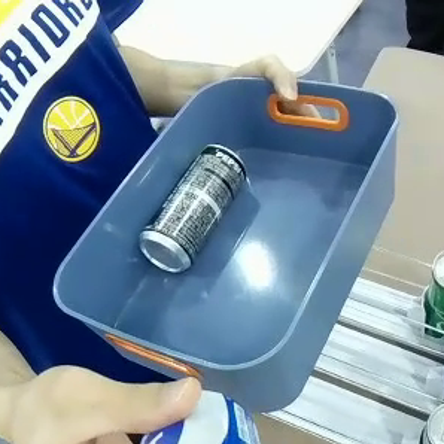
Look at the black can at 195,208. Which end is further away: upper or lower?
The upper end.
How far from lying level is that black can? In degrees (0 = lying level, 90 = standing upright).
2°.
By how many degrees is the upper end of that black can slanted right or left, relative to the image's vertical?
33° right.
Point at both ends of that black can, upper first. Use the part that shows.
232,151 and 158,267
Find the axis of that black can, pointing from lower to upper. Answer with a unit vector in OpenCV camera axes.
[0.47, -0.78, 0.42]
